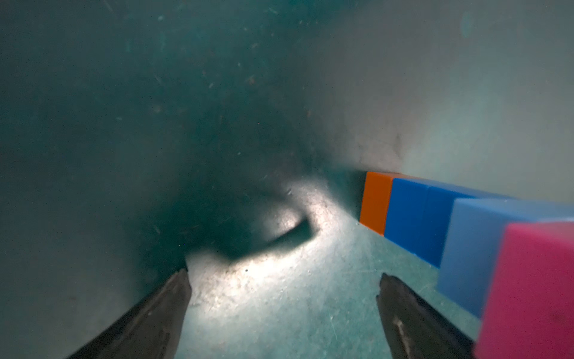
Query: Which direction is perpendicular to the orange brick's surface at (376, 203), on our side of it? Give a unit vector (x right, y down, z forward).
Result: x=-0.91, y=0.00, z=-0.41
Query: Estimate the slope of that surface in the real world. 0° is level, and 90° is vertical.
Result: 87°
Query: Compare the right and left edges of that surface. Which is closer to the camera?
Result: Right
